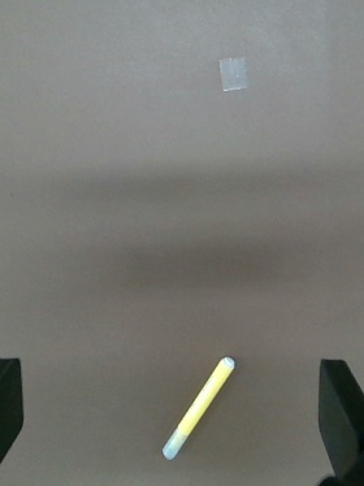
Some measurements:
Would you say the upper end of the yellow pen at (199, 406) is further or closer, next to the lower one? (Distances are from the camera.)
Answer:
Closer.
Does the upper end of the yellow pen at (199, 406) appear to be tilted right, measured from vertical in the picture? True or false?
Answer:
True.
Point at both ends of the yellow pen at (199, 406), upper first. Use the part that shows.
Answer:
(231, 357) and (165, 458)
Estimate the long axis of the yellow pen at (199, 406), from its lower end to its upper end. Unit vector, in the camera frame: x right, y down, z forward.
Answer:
x=0.50, y=-0.82, z=-0.28
